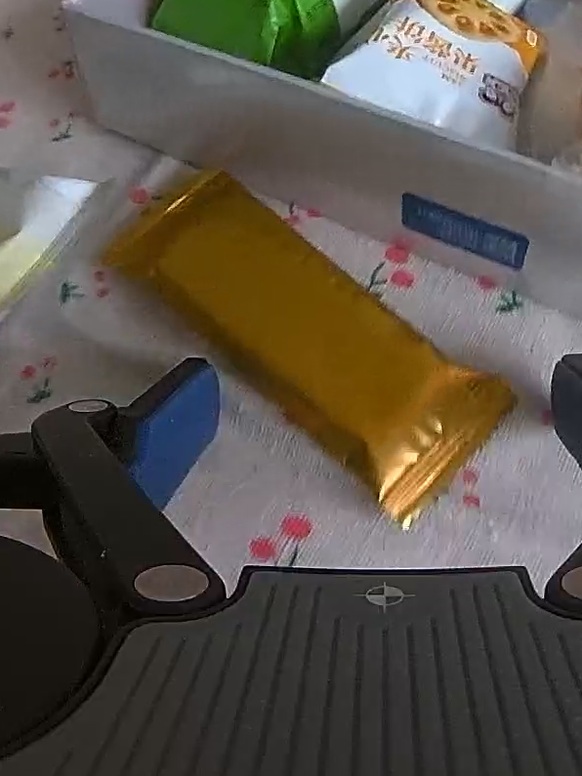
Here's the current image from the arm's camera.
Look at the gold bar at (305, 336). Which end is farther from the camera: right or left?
Left
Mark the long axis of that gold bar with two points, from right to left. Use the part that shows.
(464, 471) and (152, 194)
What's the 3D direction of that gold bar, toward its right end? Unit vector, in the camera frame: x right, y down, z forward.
(0.67, 0.63, -0.39)
